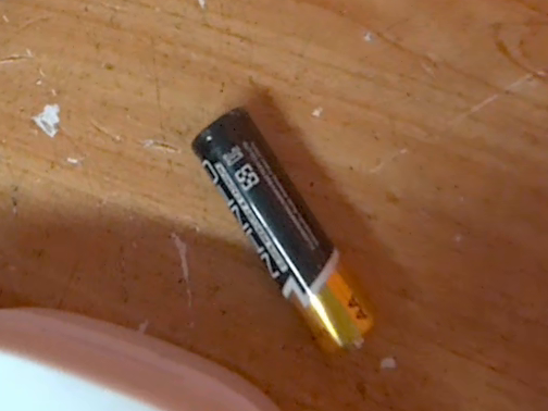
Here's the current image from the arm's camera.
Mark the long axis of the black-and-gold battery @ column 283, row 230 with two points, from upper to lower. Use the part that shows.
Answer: column 213, row 122 and column 358, row 347
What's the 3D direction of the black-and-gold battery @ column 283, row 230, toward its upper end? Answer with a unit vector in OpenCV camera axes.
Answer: (-0.57, -0.82, 0.08)
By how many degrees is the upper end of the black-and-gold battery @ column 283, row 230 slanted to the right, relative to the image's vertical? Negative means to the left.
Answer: -33
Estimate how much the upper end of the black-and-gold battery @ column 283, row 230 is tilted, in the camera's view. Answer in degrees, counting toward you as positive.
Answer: -3
